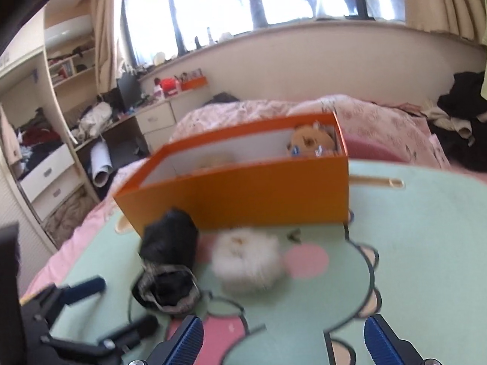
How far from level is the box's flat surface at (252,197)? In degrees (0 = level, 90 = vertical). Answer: 88 degrees.
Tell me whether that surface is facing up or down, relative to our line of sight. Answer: Down.
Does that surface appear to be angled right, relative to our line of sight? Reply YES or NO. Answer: NO
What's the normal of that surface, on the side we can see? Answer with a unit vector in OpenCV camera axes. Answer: (-0.22, 0.55, -0.81)
